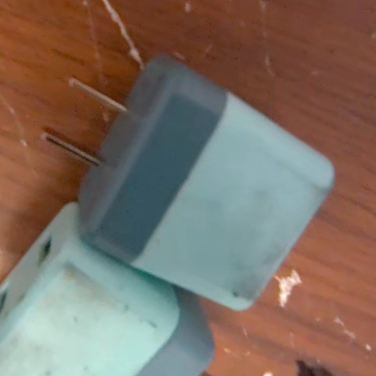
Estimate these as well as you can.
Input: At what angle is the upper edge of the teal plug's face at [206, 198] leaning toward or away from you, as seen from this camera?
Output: 25° toward me
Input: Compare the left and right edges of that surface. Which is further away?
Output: the right edge
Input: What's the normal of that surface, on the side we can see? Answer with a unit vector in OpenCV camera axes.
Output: [0.29, 0.37, -0.88]
